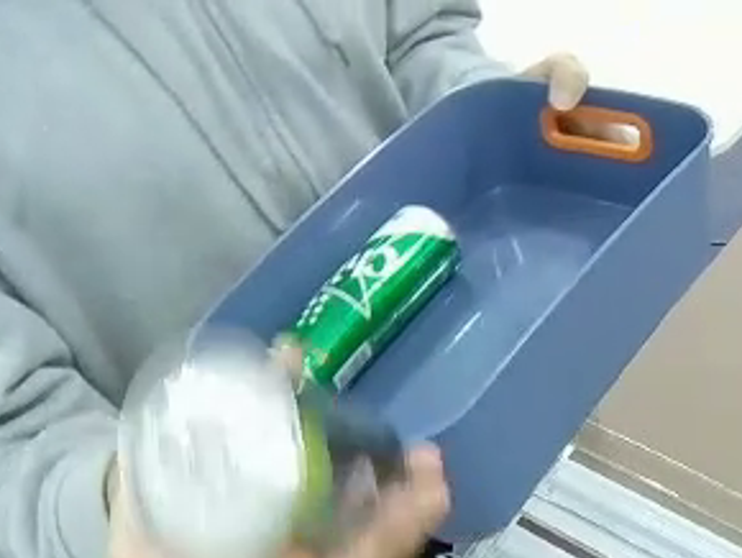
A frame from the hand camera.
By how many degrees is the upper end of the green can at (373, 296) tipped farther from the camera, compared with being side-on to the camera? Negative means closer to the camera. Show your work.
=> Ends: upper (443, 219); lower (305, 376)
Axis, lower to upper (right, down, forward): [0.63, -0.72, 0.29]
Result: 16
